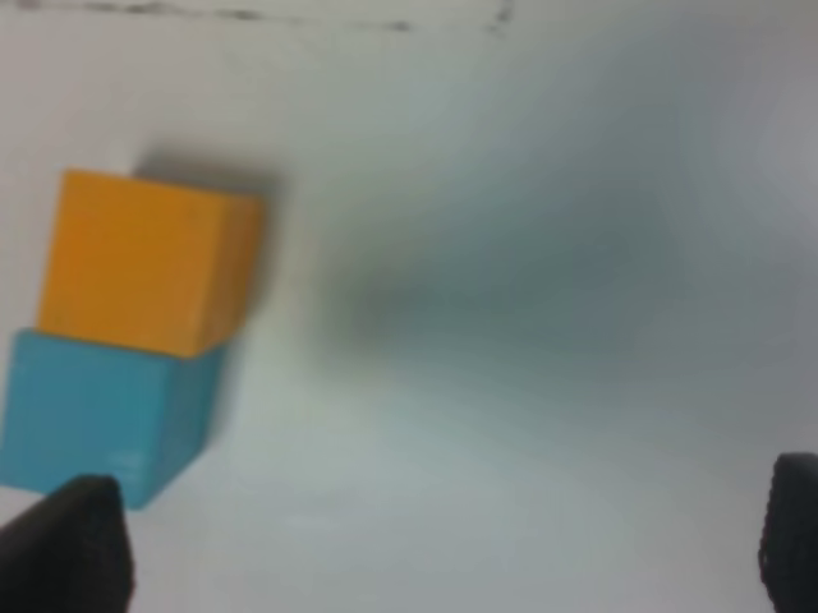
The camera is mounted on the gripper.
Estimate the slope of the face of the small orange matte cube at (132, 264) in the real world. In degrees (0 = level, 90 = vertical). 3°
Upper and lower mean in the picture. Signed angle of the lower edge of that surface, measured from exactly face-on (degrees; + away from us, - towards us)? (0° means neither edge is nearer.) 0
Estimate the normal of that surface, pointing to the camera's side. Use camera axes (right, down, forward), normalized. x=-0.01, y=0.05, z=-1.00
